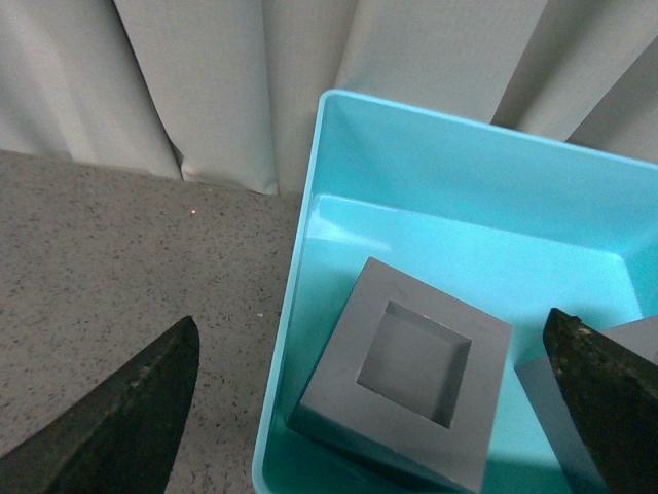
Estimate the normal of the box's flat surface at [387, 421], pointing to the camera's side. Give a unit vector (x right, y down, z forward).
x=0.21, y=-0.55, z=-0.81
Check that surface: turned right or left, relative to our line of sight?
right
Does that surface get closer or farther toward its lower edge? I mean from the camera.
closer
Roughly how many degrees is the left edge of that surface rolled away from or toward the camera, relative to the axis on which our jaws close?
toward the camera by 11°
